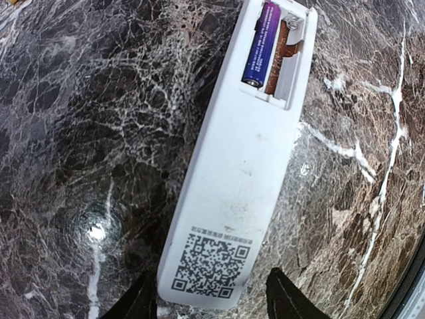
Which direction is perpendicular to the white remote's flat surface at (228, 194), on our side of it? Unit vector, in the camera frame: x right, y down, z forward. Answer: (0.20, 0.02, -0.98)
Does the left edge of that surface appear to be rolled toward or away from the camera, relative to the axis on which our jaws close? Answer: toward
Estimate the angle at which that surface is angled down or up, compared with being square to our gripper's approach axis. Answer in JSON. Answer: {"direction": "up", "degrees": 22}
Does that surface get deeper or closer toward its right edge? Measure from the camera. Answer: deeper
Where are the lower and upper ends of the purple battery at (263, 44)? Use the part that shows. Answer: (251, 86) and (273, 2)
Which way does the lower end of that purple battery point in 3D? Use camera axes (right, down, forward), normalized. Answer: (-0.30, 0.95, -0.05)
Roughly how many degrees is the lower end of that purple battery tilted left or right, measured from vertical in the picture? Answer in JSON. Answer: {"direction": "left", "degrees": 15}
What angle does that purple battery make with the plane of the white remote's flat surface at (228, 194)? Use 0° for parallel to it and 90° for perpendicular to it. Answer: 0 degrees
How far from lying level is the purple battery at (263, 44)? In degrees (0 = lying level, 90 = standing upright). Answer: 1 degree
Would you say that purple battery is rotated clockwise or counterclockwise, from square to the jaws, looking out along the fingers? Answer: clockwise
